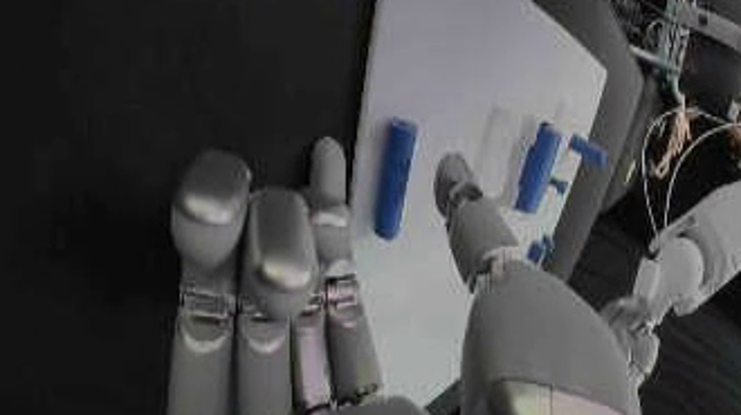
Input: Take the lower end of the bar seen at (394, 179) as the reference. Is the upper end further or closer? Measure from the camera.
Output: Closer.
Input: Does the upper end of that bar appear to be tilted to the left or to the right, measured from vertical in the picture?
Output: Right.
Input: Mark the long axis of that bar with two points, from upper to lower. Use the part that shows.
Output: (404, 119) and (384, 238)
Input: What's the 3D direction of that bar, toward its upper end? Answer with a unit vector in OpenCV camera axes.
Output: (0.15, -0.87, -0.47)
